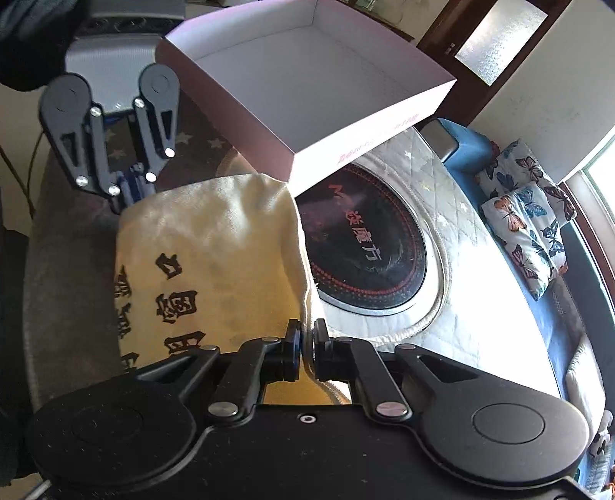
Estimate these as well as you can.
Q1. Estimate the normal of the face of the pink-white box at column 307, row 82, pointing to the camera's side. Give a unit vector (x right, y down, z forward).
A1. [0.14, -0.34, -0.93]

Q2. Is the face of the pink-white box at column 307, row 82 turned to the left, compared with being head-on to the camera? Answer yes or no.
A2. No

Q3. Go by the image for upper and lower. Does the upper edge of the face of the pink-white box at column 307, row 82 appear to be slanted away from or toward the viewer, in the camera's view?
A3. Away from the viewer

